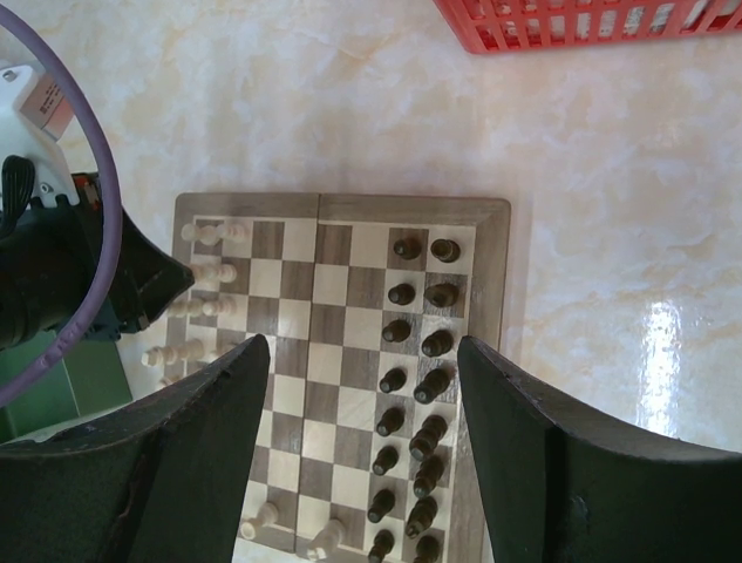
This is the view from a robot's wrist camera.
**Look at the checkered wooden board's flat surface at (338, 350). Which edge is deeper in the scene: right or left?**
Left

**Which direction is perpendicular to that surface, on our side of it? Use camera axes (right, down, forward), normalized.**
[-0.33, -0.01, -0.94]

